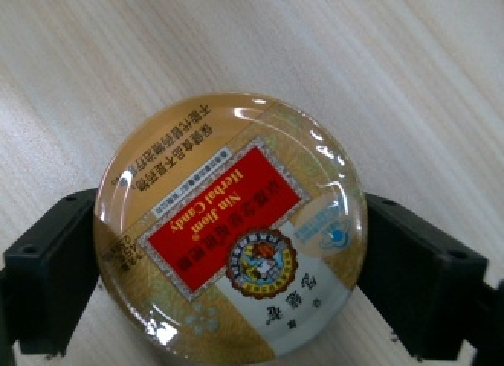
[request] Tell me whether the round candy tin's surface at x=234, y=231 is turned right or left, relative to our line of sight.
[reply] Right
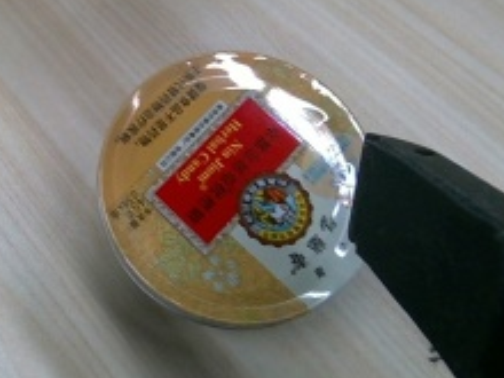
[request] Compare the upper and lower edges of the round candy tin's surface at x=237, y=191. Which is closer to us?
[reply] The lower edge
